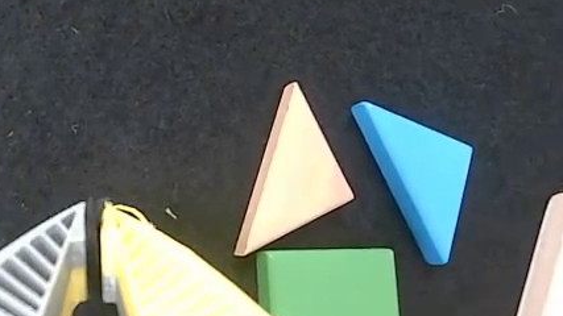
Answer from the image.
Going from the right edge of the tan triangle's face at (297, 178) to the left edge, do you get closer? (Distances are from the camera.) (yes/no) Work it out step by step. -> Normal (right, down, forward): [0.38, -0.13, -0.92]
Result: Yes
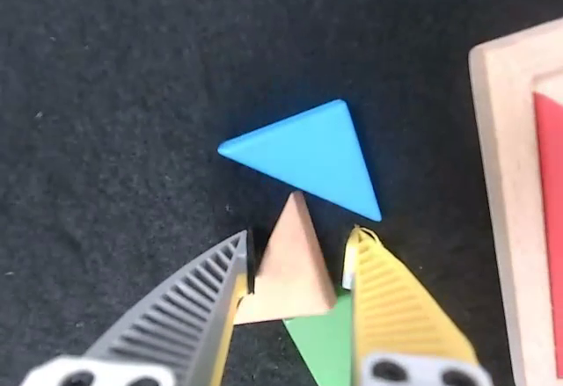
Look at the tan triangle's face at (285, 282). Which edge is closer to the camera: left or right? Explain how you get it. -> Normal (right, down, forward): [-0.16, 0.24, -0.96]
Result: Right
